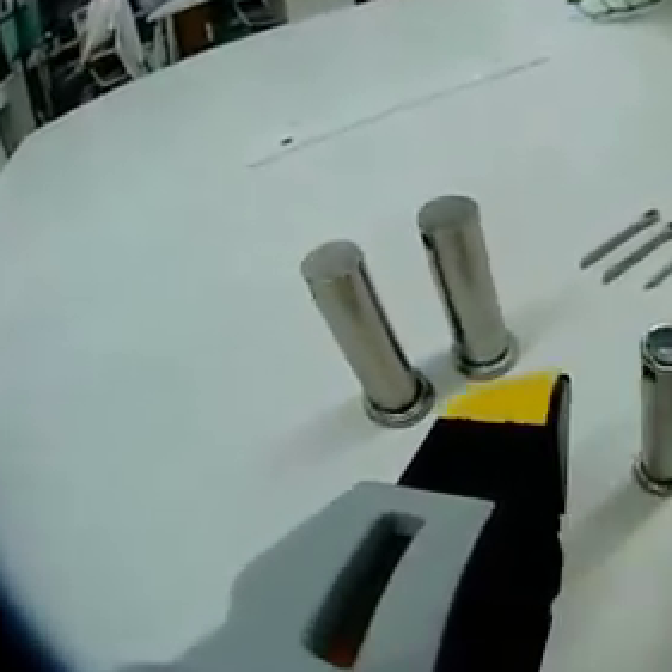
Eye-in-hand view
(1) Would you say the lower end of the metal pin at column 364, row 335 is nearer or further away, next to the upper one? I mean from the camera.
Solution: further away
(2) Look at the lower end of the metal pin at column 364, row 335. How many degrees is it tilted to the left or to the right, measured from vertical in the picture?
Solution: 27° right
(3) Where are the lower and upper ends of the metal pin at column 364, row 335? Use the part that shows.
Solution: column 413, row 423 and column 323, row 244
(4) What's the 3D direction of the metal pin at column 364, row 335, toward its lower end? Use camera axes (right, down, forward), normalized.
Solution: (0.36, 0.68, 0.63)
